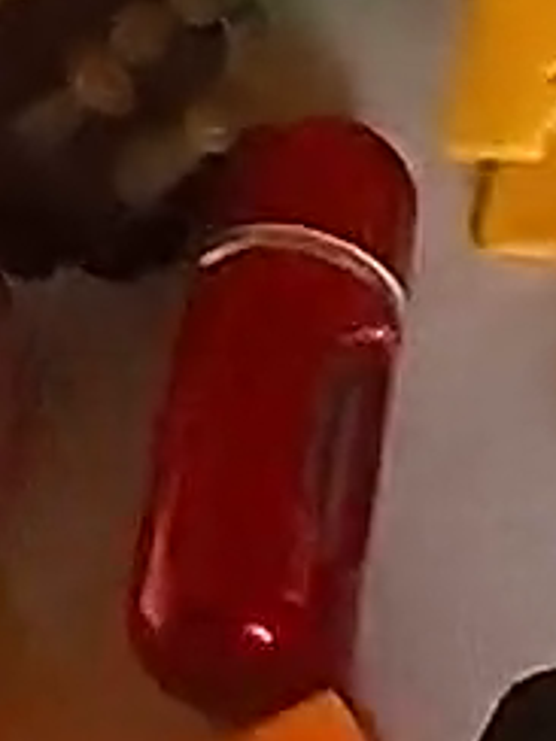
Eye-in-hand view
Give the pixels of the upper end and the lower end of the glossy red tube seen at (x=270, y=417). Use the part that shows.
(x=331, y=116) and (x=223, y=720)
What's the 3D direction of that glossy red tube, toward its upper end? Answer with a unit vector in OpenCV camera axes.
[0.18, -0.85, 0.50]
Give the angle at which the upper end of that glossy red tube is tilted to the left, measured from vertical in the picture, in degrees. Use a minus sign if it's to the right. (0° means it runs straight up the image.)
-10
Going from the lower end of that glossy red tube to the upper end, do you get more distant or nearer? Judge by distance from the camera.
more distant
